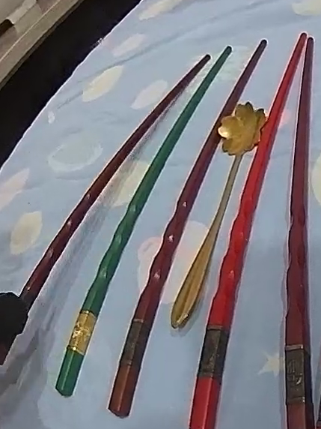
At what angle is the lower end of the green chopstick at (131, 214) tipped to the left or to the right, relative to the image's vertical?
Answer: Left by 26 degrees
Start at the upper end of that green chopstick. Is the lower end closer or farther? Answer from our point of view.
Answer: Closer
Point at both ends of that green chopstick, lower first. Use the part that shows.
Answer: (62, 394) and (229, 47)
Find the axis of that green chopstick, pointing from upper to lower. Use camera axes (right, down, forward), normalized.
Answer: [-0.39, 0.80, -0.47]
